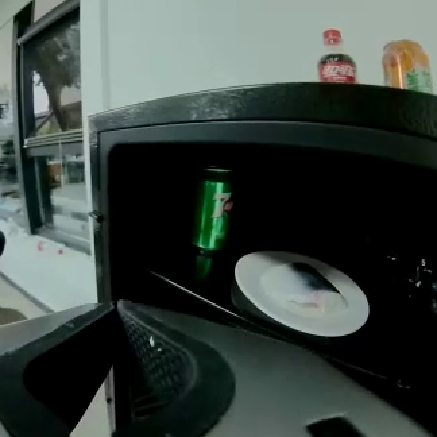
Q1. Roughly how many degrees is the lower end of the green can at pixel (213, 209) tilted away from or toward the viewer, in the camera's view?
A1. 15 degrees away from the viewer.

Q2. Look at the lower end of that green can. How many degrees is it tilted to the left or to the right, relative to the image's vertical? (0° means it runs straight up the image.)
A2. 7 degrees to the left.

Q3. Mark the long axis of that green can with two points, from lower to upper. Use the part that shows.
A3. (208, 250) and (217, 167)

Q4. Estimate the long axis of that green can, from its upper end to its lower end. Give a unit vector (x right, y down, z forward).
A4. x=-0.13, y=0.95, z=0.29

